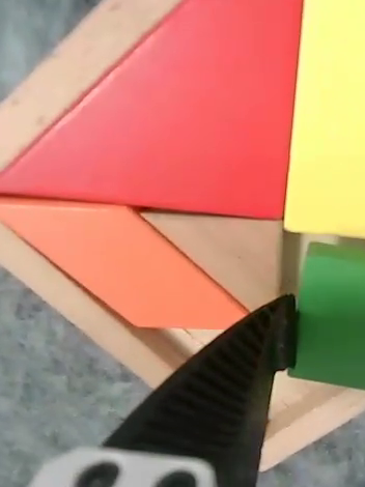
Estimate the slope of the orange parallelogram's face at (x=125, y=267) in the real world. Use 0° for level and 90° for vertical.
1°
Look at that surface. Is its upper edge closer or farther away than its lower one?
Closer
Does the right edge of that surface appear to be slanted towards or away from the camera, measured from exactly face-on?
Towards the camera
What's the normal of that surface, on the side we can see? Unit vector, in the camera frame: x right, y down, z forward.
[-0.21, 0.42, -0.88]
